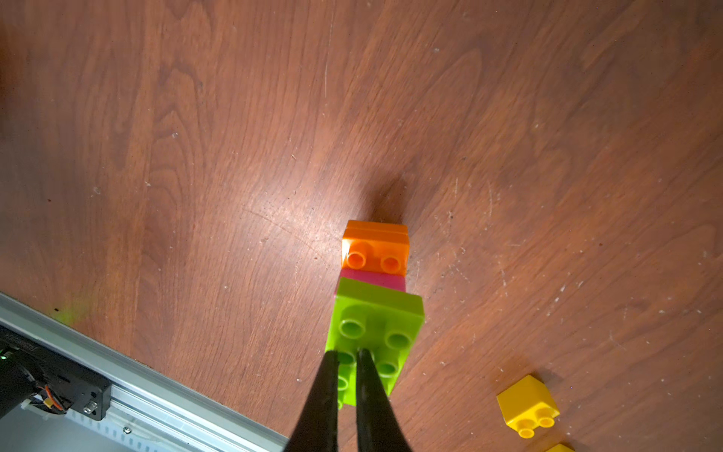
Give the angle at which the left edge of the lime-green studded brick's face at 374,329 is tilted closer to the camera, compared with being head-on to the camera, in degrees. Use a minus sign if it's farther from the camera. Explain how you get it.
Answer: Normal (right, down, forward): x=-0.10, y=0.27, z=-0.96
Result: -5
